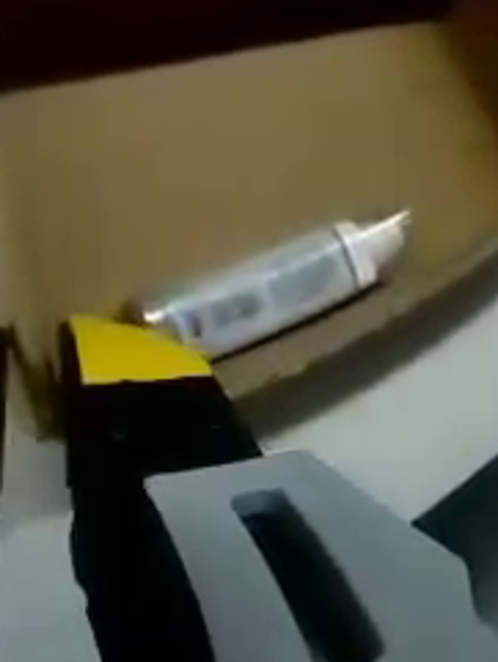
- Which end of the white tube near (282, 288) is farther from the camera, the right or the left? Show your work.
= Ends: right (414, 227); left (144, 338)
Axis, left to right (right, down, forward): x=0.83, y=-0.32, z=0.46
Result: Right
